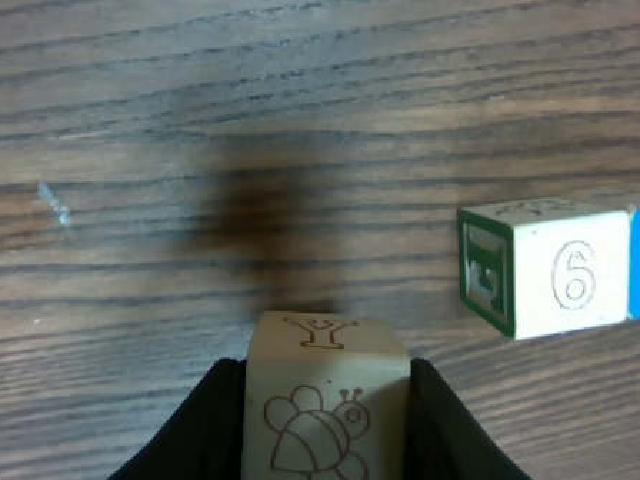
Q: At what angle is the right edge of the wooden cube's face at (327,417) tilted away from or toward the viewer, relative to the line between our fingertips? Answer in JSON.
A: {"direction": "away", "degrees": 3}
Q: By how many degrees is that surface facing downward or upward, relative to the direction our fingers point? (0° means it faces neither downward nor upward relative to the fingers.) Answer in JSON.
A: {"direction": "up", "degrees": 27}
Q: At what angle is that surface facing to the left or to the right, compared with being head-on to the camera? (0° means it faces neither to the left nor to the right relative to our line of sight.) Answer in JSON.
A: {"direction": "right", "degrees": 5}
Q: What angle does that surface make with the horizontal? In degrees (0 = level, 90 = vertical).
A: 12 degrees
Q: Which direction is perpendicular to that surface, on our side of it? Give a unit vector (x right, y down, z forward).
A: x=0.07, y=0.02, z=-1.00
